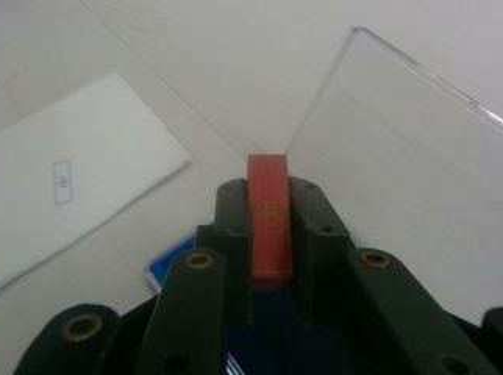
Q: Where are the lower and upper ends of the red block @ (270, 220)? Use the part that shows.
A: (275, 289) and (265, 154)
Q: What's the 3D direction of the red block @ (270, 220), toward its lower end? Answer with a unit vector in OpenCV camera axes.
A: [0.05, 0.90, -0.44]
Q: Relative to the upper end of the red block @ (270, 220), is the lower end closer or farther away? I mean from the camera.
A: Closer.
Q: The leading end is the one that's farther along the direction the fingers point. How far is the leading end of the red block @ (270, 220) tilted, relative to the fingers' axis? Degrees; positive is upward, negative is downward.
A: 46
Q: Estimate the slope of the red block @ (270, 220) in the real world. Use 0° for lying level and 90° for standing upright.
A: 3°.
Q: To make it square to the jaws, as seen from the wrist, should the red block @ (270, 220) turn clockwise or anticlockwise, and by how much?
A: Turn it clockwise by 2°.
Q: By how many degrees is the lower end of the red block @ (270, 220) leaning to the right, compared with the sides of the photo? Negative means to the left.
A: 4
